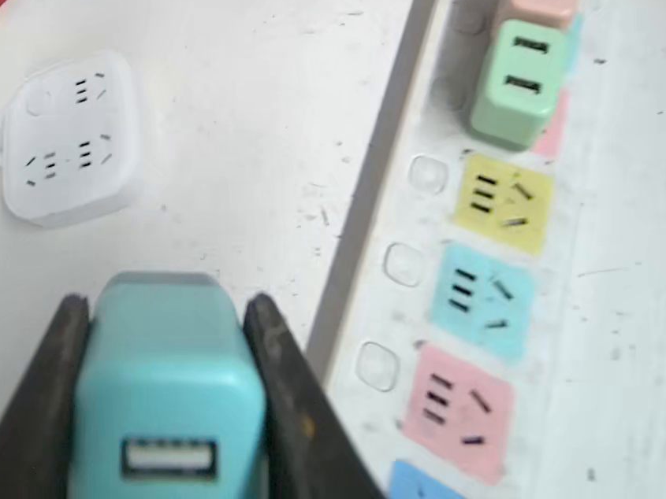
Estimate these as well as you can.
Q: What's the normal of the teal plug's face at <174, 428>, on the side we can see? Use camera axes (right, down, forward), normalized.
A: (0.29, 0.39, -0.87)
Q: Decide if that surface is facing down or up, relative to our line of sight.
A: down
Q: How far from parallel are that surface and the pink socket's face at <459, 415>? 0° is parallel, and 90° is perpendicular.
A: 39 degrees
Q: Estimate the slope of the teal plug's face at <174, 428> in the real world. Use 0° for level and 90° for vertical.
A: 39 degrees
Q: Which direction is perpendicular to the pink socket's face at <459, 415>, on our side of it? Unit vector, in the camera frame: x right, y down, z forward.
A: (-0.07, -0.16, -0.98)
